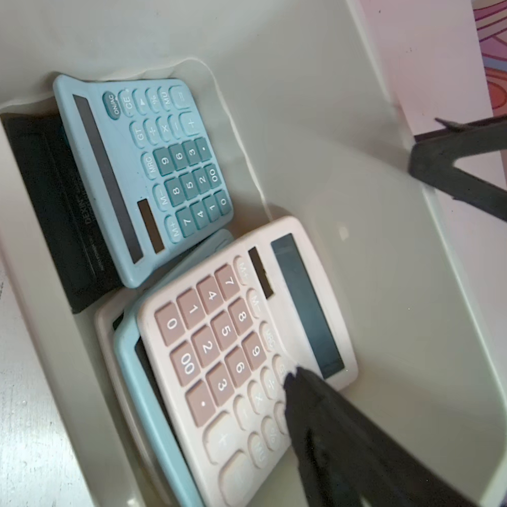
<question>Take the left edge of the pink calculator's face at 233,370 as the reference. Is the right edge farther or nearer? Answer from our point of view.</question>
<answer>farther</answer>
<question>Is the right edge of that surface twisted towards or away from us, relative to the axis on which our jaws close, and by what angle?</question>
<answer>28° away from us</answer>
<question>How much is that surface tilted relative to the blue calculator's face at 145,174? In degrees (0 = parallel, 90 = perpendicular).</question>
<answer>10°</answer>
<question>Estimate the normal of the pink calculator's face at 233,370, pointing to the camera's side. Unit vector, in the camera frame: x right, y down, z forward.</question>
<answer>(0.74, -0.12, -0.66)</answer>
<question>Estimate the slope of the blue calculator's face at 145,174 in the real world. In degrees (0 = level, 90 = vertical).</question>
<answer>15°</answer>
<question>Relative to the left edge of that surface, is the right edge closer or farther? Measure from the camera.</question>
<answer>farther</answer>
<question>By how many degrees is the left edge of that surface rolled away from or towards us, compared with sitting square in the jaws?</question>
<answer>37° towards us</answer>
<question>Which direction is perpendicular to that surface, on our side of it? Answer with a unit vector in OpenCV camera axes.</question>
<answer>(0.84, -0.12, -0.53)</answer>
